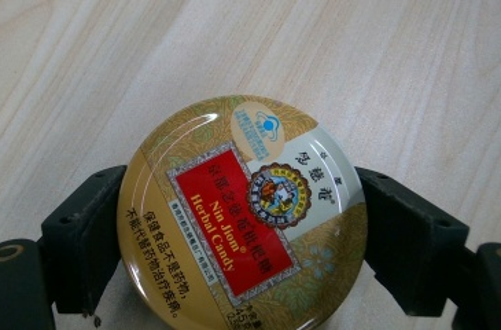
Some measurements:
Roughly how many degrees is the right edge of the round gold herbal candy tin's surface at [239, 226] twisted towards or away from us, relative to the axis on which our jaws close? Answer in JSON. {"direction": "away", "degrees": 1}
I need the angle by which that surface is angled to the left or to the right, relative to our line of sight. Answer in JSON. {"direction": "right", "degrees": 7}
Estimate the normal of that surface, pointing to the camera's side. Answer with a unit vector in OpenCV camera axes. (0.15, -0.18, -0.97)
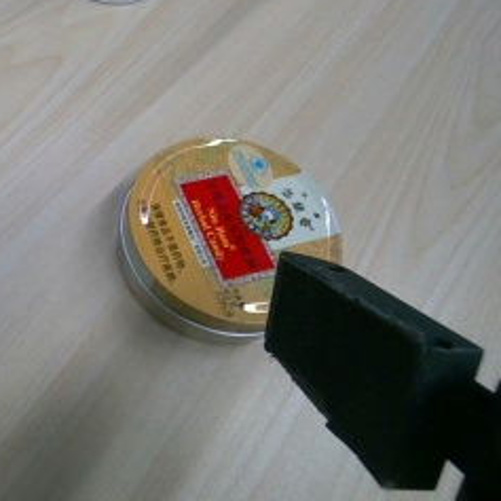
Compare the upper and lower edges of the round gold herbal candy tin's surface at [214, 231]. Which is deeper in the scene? the upper edge
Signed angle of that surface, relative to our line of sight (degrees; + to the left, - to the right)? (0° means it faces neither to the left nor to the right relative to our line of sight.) -22
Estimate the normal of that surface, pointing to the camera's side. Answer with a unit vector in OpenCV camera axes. (0.39, -0.44, -0.81)
